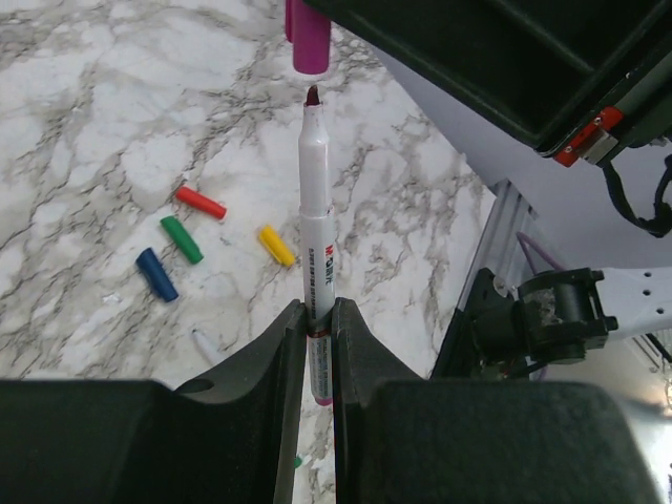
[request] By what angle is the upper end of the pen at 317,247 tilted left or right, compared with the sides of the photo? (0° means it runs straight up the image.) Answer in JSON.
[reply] {"direction": "left", "degrees": 2}
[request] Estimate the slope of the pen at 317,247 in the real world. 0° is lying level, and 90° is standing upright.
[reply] 46 degrees
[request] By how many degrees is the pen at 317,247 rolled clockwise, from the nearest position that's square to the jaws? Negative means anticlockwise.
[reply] 0
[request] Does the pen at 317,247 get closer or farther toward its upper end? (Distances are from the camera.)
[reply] closer
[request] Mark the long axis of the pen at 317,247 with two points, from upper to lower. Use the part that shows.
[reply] 313,86 and 322,405
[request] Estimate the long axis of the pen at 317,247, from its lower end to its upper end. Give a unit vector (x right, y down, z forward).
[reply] [0.00, -0.81, -0.58]
